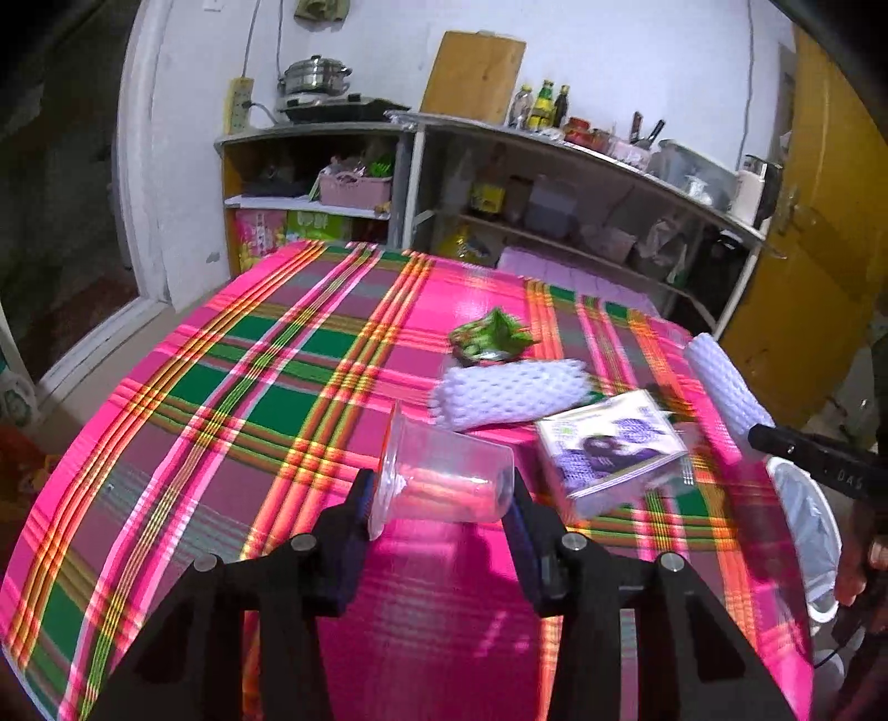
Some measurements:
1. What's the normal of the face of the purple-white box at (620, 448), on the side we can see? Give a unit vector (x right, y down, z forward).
x=-0.20, y=-0.79, z=-0.58
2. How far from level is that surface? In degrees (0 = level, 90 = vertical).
20 degrees
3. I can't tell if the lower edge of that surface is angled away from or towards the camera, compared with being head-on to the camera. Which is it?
towards
